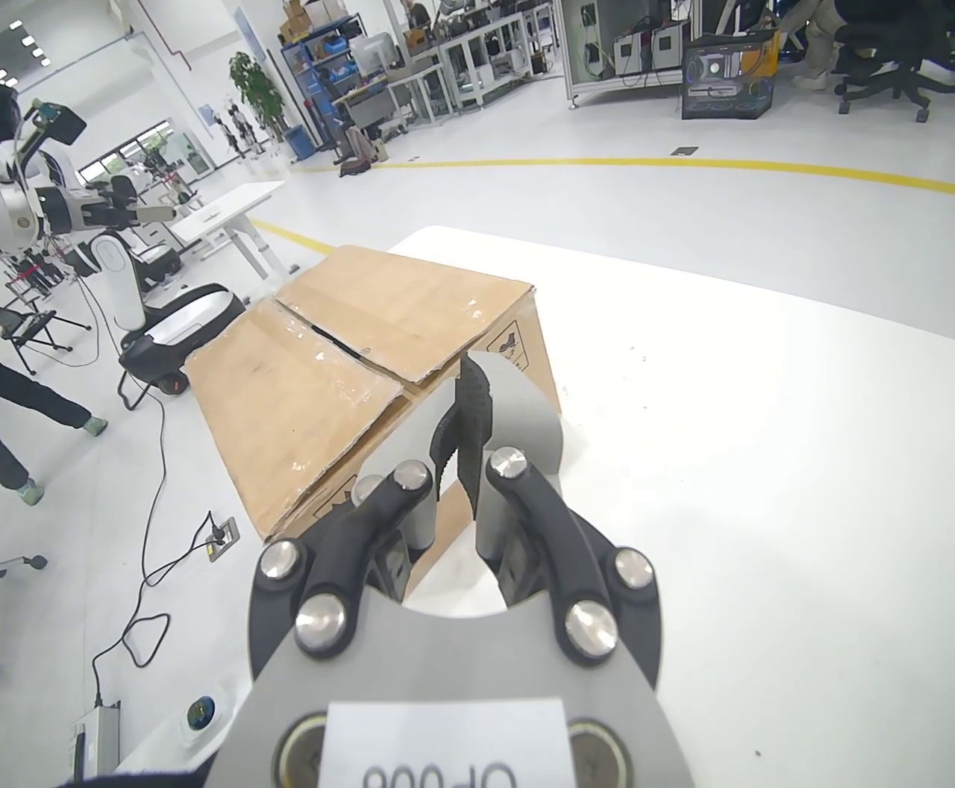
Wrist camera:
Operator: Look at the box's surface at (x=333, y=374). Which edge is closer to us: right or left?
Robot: The right edge
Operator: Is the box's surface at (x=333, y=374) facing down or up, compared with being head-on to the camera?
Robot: Up
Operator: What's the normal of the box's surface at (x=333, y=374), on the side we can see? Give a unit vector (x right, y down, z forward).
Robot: x=-0.29, y=-0.60, z=-0.75
